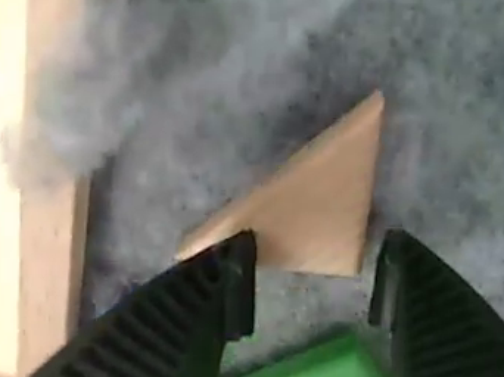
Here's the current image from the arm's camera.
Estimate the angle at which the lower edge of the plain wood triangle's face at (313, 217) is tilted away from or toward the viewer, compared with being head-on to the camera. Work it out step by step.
Normal (right, down, forward): [-0.13, 0.47, -0.87]
Result: 31° away
